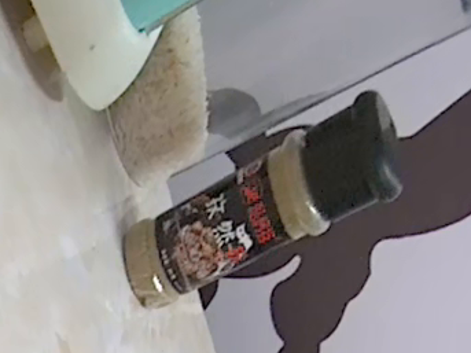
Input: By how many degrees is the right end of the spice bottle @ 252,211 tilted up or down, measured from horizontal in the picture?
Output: up by 29 degrees
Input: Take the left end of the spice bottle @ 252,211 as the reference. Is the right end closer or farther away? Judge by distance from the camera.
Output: closer
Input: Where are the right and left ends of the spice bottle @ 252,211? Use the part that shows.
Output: 395,132 and 129,279
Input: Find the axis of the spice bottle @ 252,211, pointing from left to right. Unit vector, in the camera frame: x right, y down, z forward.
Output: x=0.88, y=-0.40, z=-0.26
